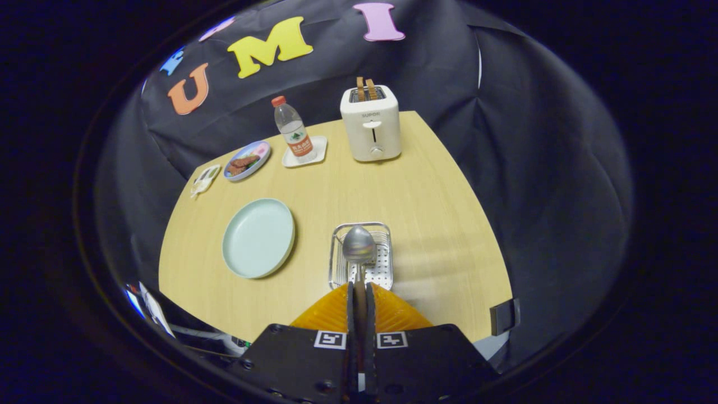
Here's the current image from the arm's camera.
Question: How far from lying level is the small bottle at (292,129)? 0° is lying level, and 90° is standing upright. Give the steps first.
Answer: Ends: upper (276,97); lower (309,161)
Axis, lower to upper (right, down, forward): [-0.20, -0.59, -0.78]
Up: [-0.16, -0.57, -0.80]
Result: 87°

